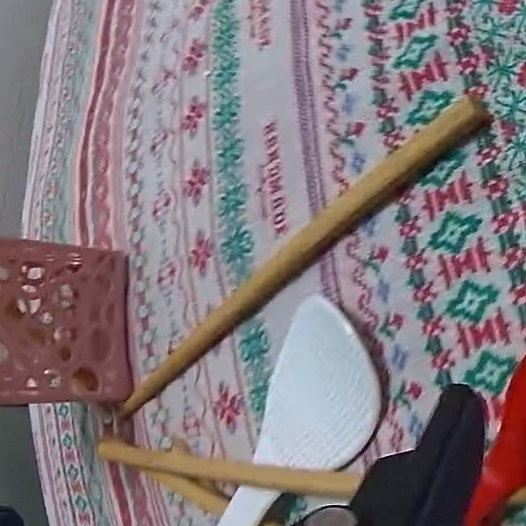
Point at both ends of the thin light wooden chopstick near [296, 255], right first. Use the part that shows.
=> [483, 104] and [124, 416]
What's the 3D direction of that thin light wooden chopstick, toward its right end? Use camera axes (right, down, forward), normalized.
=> [0.54, -0.47, -0.70]
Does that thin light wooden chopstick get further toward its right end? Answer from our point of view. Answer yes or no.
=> No
